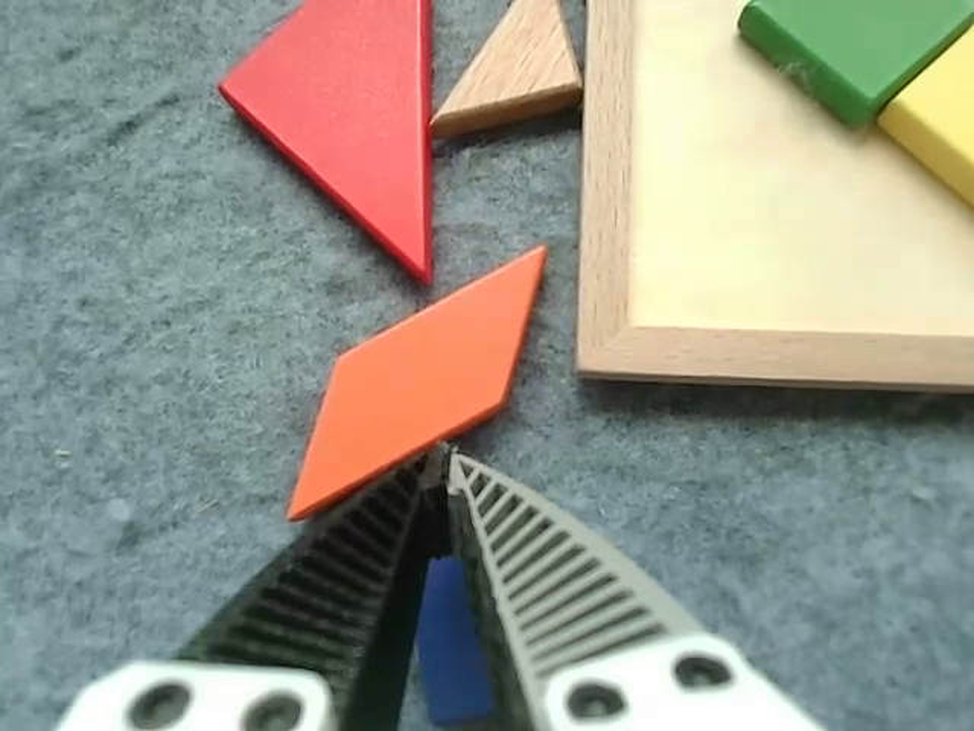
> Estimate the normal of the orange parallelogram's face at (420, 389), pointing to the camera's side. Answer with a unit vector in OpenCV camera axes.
[-0.11, -0.22, -0.97]
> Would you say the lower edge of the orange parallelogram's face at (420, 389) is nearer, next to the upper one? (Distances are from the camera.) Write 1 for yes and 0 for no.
1
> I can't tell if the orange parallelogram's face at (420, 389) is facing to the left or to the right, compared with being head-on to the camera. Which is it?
To the left.
